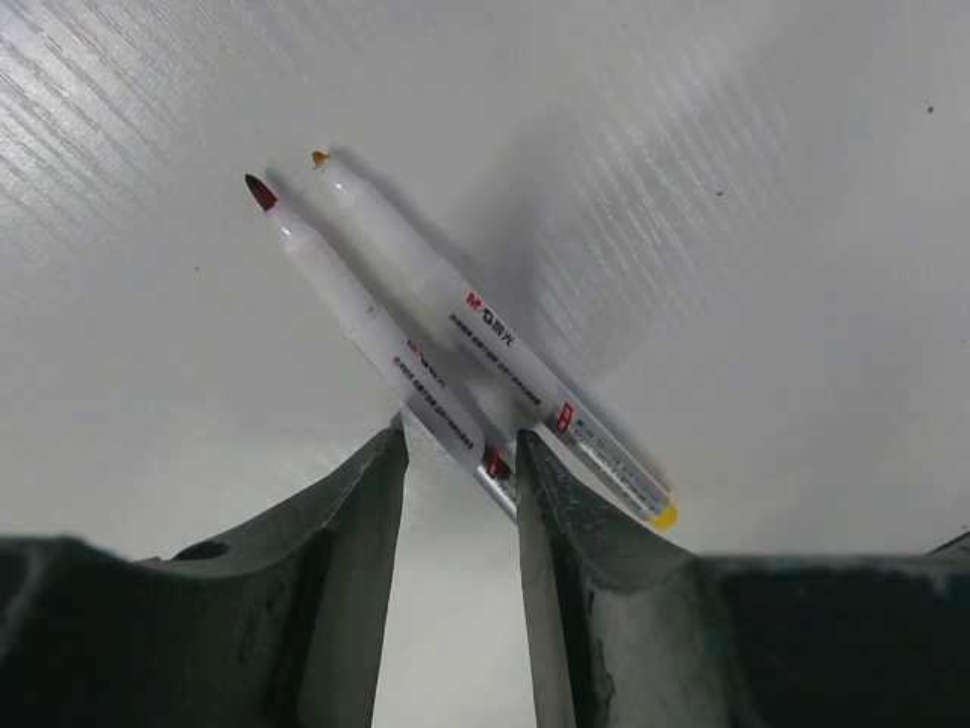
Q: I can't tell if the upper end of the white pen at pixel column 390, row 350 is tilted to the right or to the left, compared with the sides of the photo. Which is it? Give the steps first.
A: Ends: upper column 247, row 175; lower column 524, row 512
Result: Left
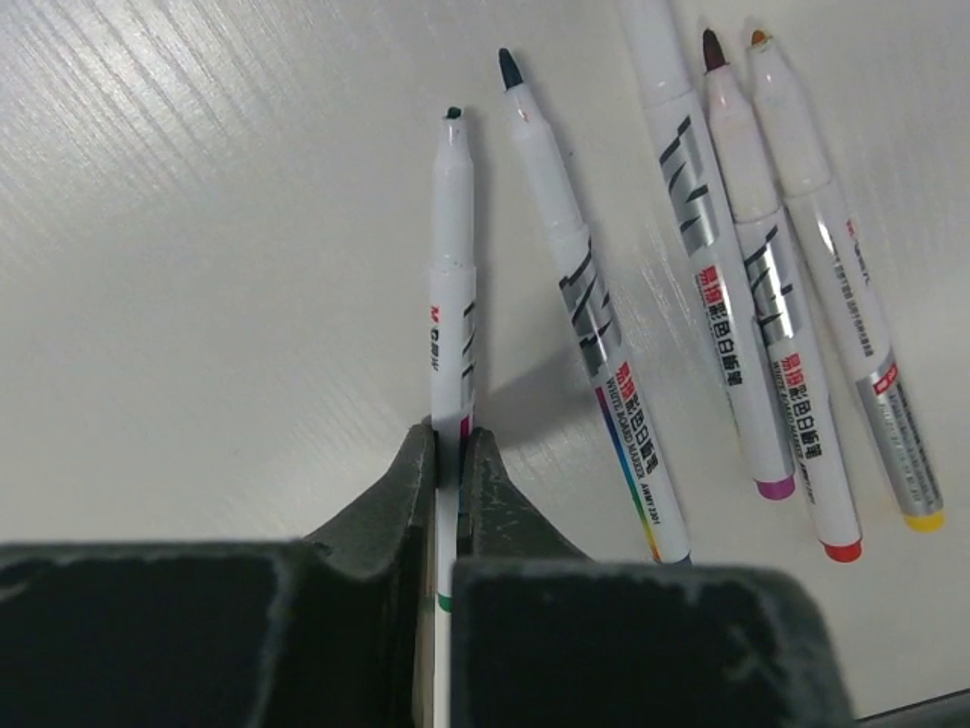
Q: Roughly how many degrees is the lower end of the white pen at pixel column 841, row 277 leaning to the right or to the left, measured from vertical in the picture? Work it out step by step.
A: Ends: lower column 929, row 530; upper column 753, row 32
Result: Right by 19°
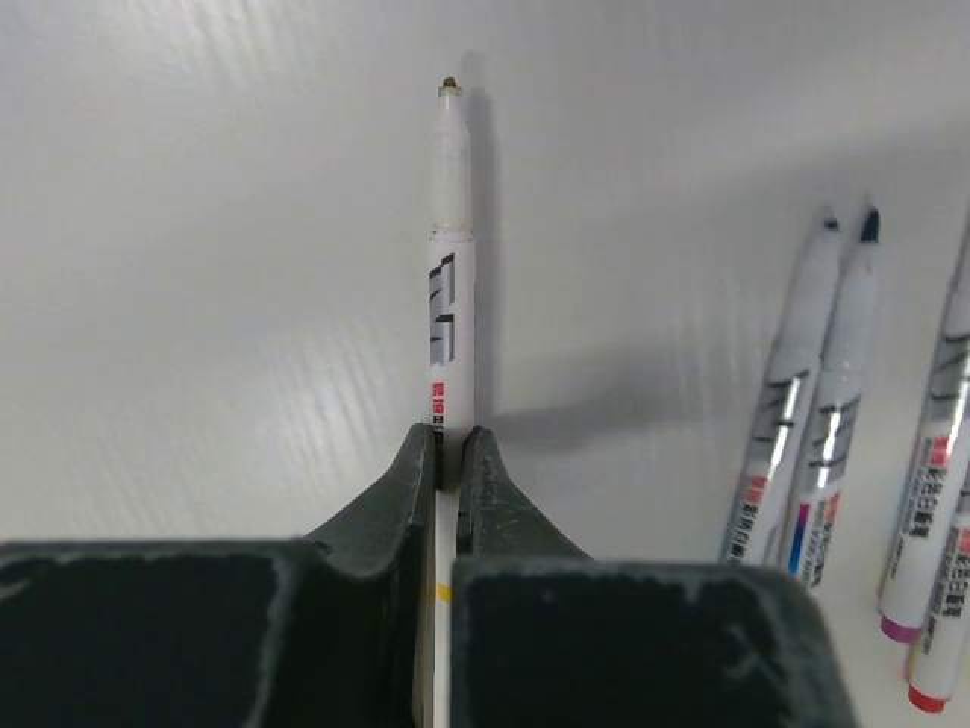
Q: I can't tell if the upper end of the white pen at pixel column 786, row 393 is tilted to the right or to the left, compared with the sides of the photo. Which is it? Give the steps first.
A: Ends: upper column 831, row 211; lower column 742, row 567
Result: Right
